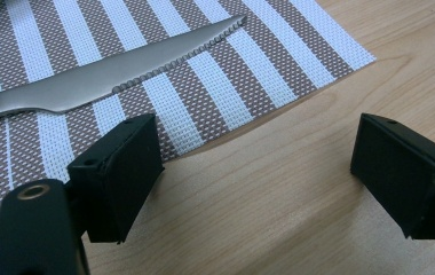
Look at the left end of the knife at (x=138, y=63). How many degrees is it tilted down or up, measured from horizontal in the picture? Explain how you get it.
Ends: left (x=0, y=116); right (x=247, y=22)
Result: 21° down
